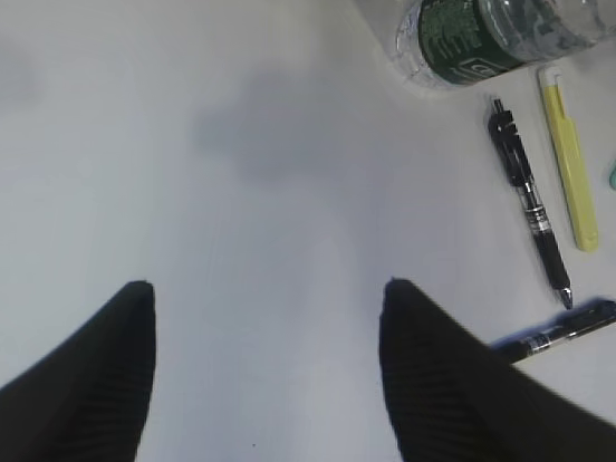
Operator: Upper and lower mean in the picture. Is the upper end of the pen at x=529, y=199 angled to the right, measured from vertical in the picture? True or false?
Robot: False
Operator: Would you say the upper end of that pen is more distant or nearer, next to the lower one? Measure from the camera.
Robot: Nearer
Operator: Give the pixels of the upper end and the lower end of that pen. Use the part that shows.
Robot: x=490, y=98 and x=571, y=308
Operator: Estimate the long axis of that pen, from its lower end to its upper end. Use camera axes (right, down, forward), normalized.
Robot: x=-0.37, y=-0.90, z=-0.21
